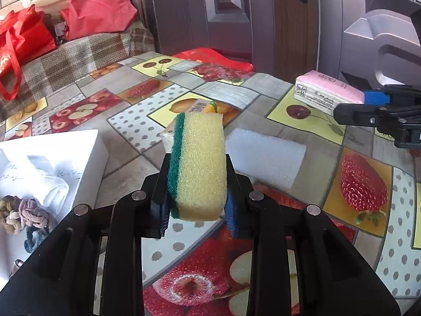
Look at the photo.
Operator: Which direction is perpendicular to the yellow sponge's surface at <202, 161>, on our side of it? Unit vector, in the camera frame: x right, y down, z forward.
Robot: [0.14, -0.49, -0.86]
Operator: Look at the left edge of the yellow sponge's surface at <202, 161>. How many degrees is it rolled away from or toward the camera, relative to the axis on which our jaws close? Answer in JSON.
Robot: {"direction": "toward", "degrees": 4}
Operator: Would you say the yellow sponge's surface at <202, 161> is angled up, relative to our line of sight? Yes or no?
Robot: Yes.
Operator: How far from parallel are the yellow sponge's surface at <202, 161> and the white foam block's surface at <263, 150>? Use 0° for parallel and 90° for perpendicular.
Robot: 19 degrees.
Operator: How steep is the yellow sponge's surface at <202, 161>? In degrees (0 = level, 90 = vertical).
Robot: 18 degrees.
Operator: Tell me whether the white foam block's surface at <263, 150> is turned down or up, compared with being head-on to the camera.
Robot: Up.
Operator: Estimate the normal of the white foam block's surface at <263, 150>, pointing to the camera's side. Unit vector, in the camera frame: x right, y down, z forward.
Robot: [-0.12, -0.66, -0.74]
